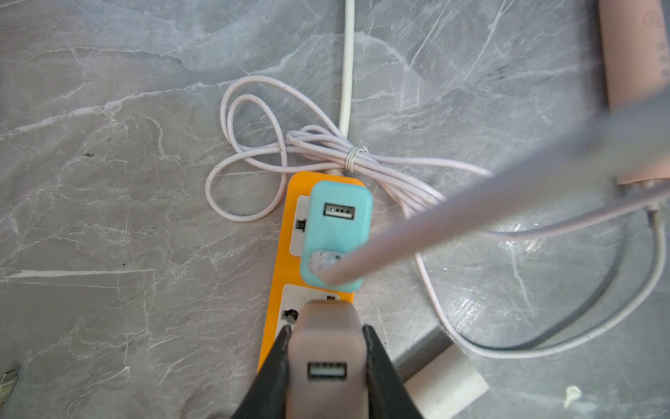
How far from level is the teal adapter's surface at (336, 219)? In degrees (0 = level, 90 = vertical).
5°
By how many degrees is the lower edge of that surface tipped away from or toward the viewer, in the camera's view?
away from the viewer by 3°
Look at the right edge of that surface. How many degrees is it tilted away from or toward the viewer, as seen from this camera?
toward the viewer by 6°
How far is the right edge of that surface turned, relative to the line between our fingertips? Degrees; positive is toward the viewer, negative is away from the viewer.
7
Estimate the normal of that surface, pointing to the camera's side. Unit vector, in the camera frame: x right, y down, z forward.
x=-0.10, y=0.01, z=-0.99
